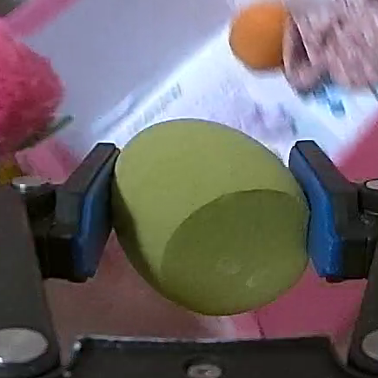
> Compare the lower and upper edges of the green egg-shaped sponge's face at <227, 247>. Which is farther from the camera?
lower
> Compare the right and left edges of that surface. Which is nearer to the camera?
left
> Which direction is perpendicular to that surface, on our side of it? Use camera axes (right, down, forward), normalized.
x=0.25, y=0.44, z=-0.86
